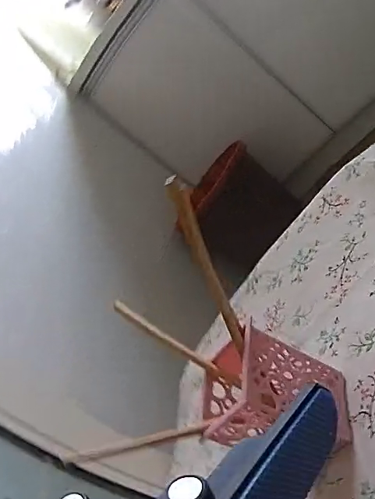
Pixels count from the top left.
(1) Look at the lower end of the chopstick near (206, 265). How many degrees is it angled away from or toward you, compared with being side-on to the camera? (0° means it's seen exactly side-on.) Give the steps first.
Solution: Ends: lower (247, 353); upper (172, 175)
Axis, upper to lower (right, down, forward): [0.40, 0.89, 0.23]
Result: 17 degrees away from me
